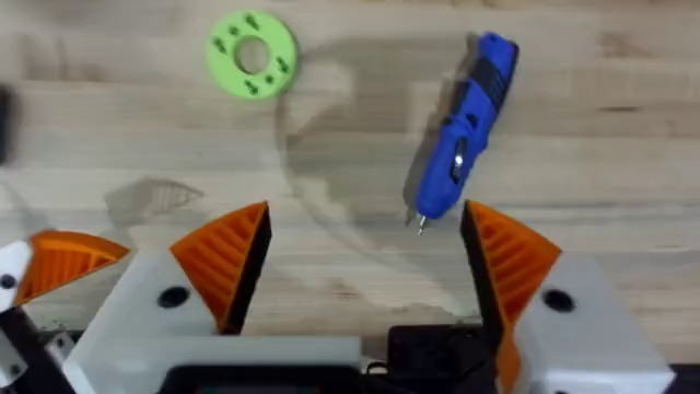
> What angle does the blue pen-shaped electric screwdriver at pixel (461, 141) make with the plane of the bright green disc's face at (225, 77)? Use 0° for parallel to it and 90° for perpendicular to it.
3 degrees.
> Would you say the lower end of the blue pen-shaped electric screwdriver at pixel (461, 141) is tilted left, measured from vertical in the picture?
Yes.
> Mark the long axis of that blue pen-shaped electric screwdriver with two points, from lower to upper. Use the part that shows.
(419, 233) and (507, 37)
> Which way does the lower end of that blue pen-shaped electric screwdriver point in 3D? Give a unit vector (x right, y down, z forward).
[-0.38, 0.91, 0.16]
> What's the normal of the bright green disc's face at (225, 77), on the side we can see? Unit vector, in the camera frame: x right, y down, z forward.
[0.06, 0.24, -0.97]
